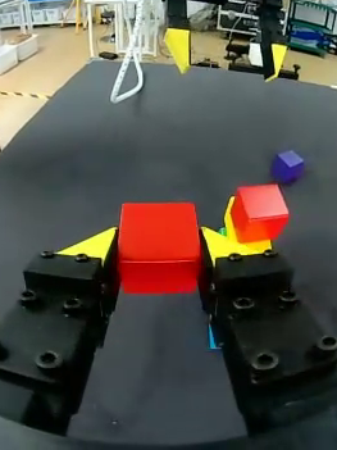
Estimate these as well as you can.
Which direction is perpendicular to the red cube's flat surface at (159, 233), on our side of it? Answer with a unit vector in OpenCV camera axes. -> x=0.01, y=-0.61, z=-0.79
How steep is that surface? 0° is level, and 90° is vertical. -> 3°
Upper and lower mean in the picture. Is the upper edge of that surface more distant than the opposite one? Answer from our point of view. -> yep
